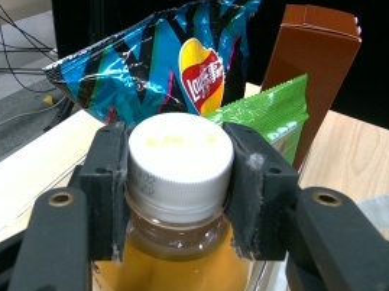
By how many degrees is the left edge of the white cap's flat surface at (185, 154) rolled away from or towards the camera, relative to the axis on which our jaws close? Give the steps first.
Normal (right, down, forward): [0.11, -0.75, -0.65]
Line between the fingertips: [0.99, 0.00, 0.14]
Result: towards by 1°

